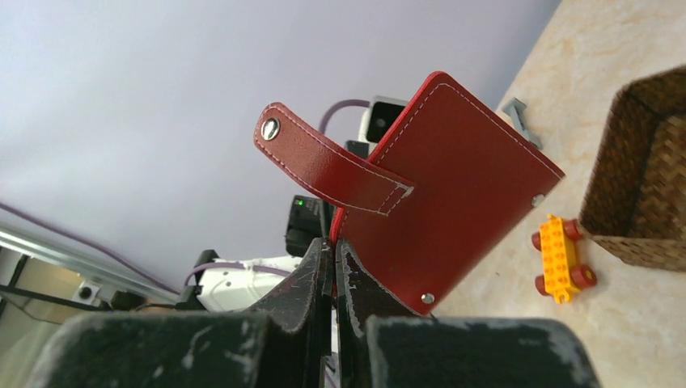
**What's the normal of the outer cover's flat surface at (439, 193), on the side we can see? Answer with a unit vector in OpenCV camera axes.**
[0.15, 0.43, -0.89]

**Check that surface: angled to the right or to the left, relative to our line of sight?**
To the right

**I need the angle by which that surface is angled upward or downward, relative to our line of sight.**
Downward by 28 degrees

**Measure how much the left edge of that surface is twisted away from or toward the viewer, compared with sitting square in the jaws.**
Toward the viewer by 8 degrees

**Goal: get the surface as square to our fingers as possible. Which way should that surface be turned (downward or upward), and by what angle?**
Turn it downward by 23 degrees

